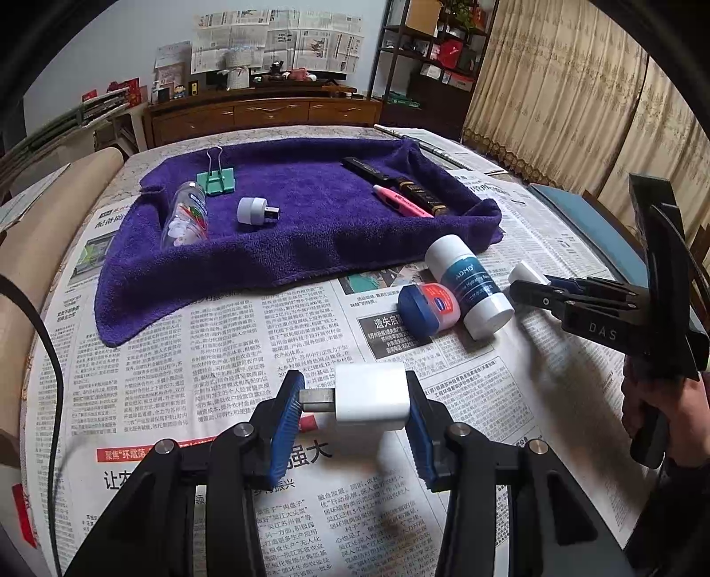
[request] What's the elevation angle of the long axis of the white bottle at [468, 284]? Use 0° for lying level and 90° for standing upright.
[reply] 1°
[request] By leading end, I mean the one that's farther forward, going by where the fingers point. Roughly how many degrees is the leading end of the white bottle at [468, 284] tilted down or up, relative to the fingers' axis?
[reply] up by 40°
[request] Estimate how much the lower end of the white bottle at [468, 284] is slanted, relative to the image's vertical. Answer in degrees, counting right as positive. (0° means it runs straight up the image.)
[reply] 35
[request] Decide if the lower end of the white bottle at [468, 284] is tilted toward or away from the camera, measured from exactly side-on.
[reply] toward
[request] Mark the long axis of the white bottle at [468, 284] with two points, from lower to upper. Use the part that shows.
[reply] [498, 330] and [436, 240]
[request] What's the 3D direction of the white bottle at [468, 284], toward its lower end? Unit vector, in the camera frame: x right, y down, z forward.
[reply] [0.34, 0.74, -0.58]
